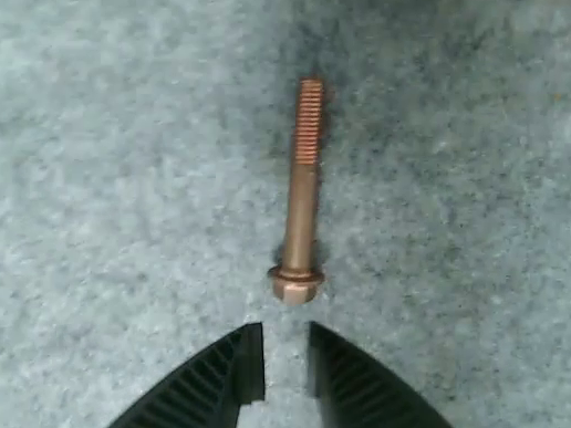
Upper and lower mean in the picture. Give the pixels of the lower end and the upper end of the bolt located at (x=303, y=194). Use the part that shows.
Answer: (x=294, y=304) and (x=312, y=78)
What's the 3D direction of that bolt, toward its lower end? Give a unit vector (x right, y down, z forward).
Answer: [-0.07, 0.98, 0.17]
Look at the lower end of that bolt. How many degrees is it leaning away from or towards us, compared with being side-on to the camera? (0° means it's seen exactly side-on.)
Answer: Away by 8 degrees
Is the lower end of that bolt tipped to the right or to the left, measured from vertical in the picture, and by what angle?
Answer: Left by 5 degrees
